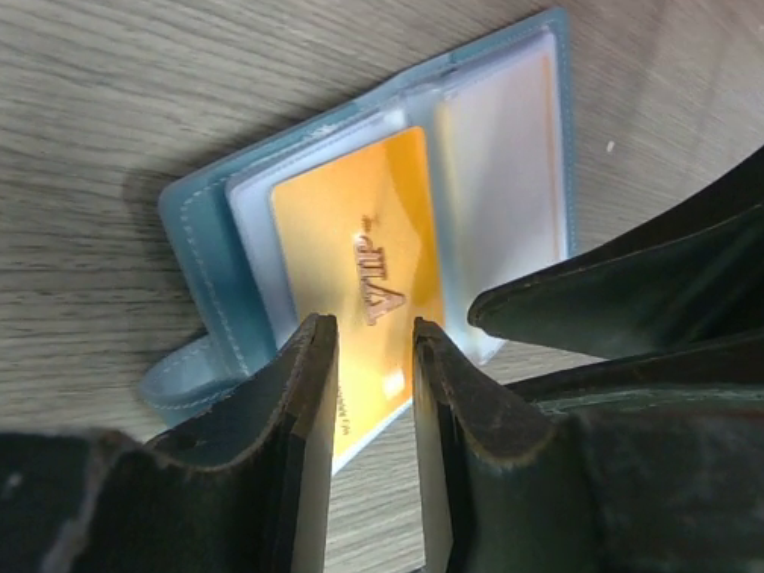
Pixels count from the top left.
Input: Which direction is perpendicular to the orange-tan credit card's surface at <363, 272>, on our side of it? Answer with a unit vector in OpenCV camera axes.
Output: (0.67, 0.26, -0.69)
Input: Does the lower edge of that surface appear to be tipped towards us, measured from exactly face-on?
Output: no
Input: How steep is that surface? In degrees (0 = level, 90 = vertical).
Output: 1°
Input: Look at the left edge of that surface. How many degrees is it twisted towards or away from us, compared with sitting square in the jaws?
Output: 42° towards us
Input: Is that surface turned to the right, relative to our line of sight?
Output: yes
